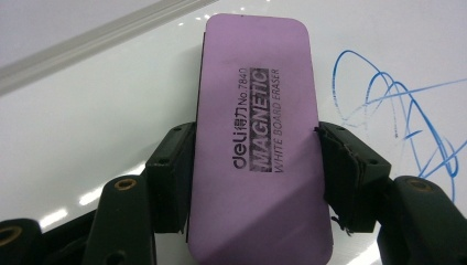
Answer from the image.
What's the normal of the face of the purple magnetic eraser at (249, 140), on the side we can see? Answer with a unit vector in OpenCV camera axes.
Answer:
[0.06, -0.34, -0.94]
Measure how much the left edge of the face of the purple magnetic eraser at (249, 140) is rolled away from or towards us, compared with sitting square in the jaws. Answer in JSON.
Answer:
{"direction": "towards", "degrees": 4}
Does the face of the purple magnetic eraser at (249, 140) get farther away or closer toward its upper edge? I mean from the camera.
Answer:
Farther away.
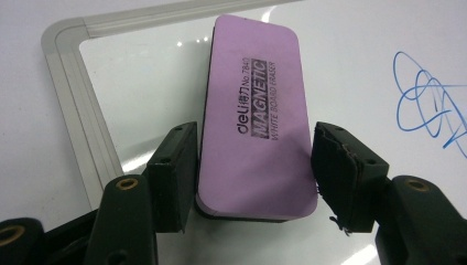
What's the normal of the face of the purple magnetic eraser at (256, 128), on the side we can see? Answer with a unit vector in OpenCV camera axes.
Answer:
[0.21, -0.38, -0.90]
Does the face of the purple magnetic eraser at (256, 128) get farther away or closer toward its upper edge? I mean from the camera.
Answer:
Farther away.
